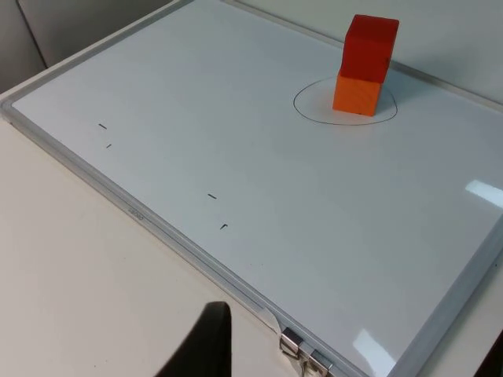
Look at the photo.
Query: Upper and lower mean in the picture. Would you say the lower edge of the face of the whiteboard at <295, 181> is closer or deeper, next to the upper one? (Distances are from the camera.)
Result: Closer
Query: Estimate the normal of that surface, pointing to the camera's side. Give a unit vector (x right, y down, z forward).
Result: [-0.06, -0.66, -0.74]
